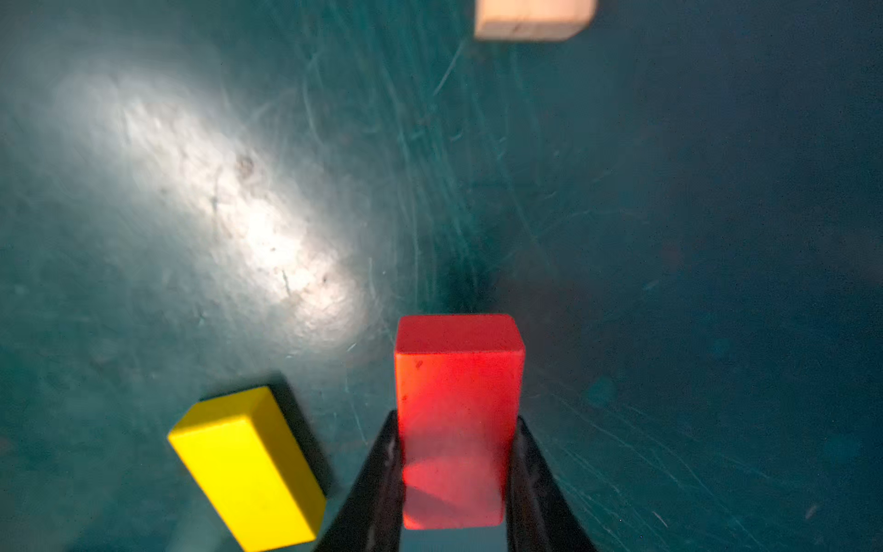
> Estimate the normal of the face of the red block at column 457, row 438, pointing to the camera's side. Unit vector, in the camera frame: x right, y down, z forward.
(0.02, 0.36, -0.93)
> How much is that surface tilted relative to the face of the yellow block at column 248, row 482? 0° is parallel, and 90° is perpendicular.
4 degrees
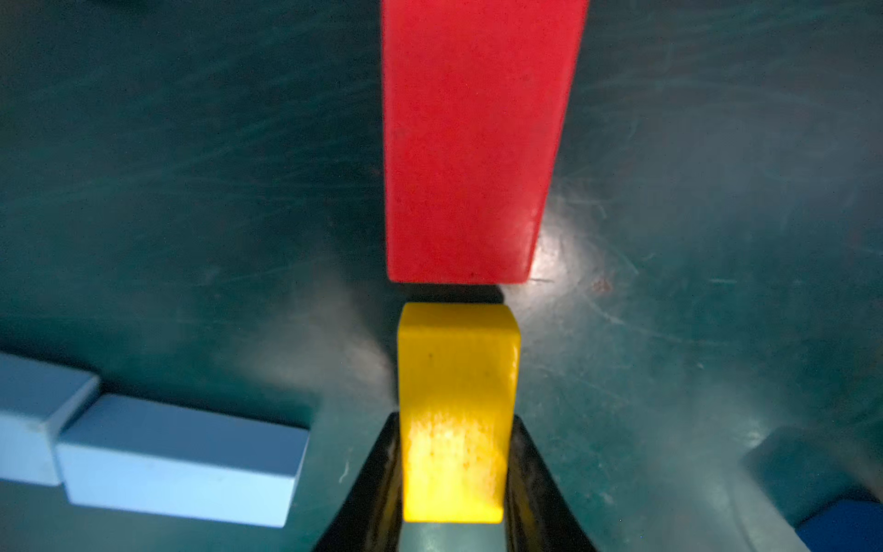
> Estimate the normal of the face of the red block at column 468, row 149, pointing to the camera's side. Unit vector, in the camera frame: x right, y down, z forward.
(0.04, 0.47, -0.88)
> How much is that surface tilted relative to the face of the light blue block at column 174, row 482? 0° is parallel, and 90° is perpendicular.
2 degrees
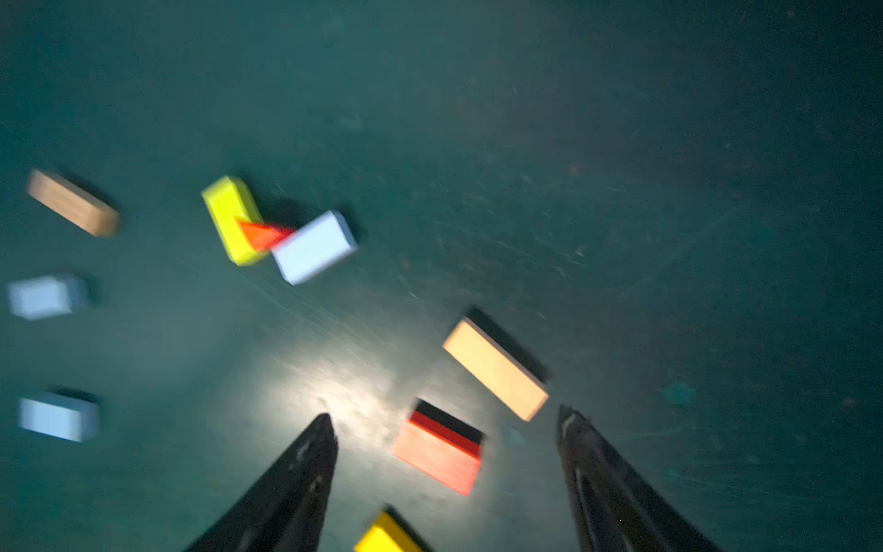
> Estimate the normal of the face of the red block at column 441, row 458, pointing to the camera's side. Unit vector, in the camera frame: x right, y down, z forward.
(-0.20, 0.04, -0.98)
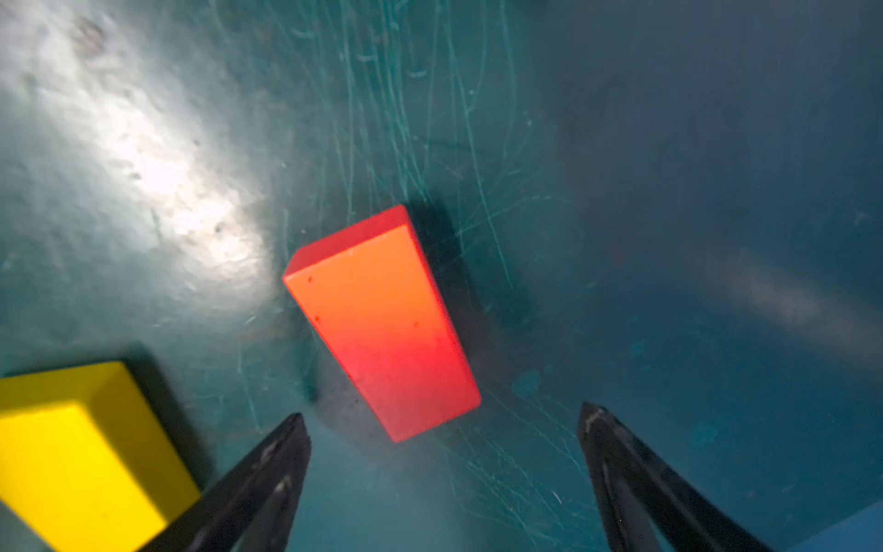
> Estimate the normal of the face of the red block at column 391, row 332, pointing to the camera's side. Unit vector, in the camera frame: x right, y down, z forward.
(0.16, 0.44, -0.88)
